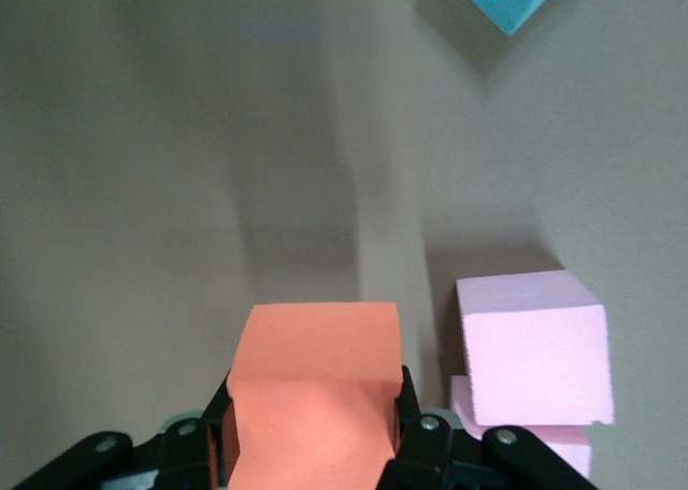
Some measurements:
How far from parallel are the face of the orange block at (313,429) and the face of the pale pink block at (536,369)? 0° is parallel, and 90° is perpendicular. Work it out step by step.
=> Normal (right, down, forward): x=-0.01, y=0.21, z=-0.98
Other normal: x=-0.18, y=0.20, z=-0.96
Result: 10 deg.
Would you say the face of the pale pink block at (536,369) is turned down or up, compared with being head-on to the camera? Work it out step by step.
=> Normal (right, down, forward): x=-0.18, y=0.20, z=-0.96
Result: Down.
